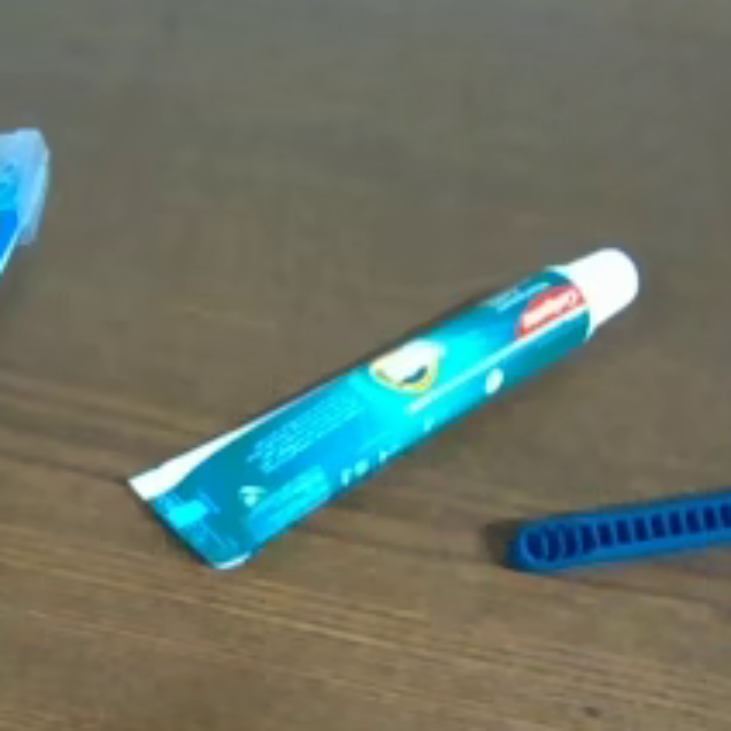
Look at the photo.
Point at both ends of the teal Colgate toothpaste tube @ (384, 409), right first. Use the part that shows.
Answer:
(631, 262) and (163, 540)
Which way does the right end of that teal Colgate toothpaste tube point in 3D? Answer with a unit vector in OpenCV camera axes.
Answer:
[0.75, -0.43, 0.50]
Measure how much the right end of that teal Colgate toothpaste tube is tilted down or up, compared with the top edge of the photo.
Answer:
Up by 31°
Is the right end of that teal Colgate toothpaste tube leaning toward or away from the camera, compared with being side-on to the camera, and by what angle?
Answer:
Away by 31°
